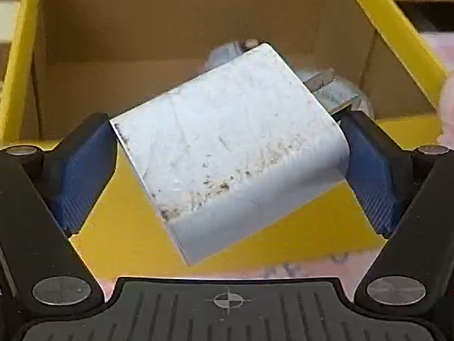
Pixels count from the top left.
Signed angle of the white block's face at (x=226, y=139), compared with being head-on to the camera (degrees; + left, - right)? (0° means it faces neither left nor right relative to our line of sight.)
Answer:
7
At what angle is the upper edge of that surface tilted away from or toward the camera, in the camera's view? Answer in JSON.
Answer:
{"direction": "away", "degrees": 31}
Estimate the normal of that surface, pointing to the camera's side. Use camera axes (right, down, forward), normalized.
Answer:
(-0.11, -0.46, -0.88)
